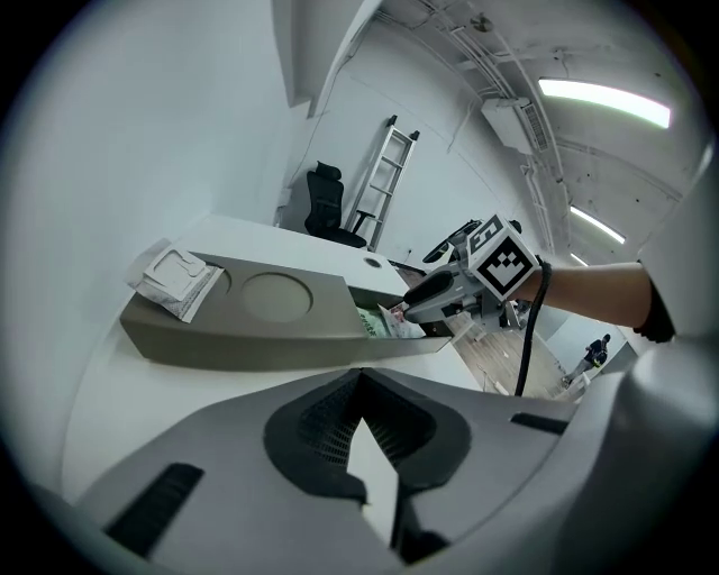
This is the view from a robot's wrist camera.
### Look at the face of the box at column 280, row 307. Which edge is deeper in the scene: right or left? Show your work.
Normal (right, down, forward): x=0.41, y=-0.77, z=-0.50
Result: Right.

